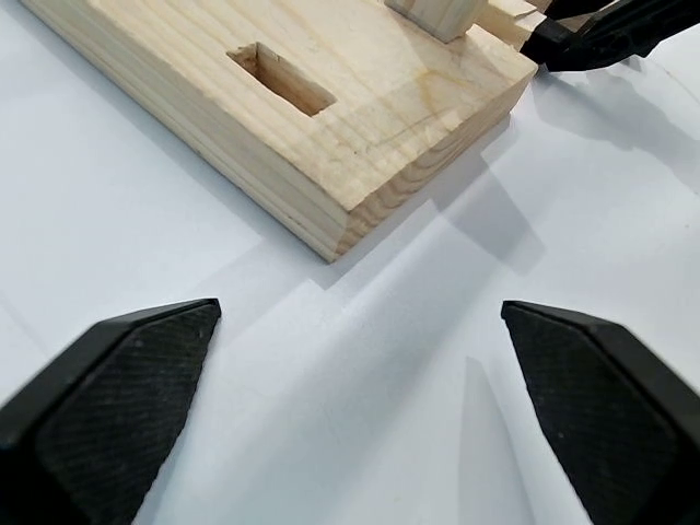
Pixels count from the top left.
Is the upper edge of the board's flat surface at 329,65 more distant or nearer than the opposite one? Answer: More distant.
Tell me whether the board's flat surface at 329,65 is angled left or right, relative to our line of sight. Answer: Right.
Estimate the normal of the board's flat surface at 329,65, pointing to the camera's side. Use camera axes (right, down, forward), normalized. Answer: [0.21, -0.53, -0.82]
